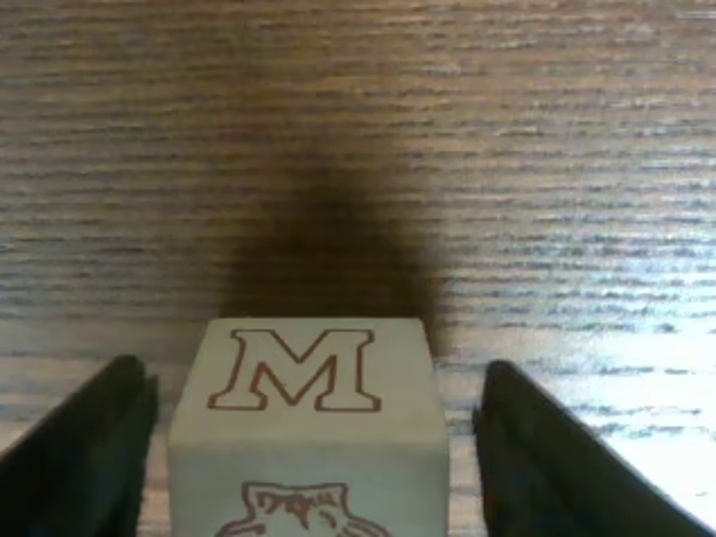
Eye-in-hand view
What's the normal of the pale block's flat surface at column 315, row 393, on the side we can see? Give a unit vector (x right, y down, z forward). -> [0.00, -0.89, -0.46]
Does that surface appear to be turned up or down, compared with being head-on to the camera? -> Up
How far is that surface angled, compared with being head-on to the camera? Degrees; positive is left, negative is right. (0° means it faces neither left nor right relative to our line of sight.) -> 2
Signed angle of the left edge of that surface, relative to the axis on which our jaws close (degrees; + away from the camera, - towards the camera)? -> 2
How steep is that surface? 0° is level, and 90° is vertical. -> 84°
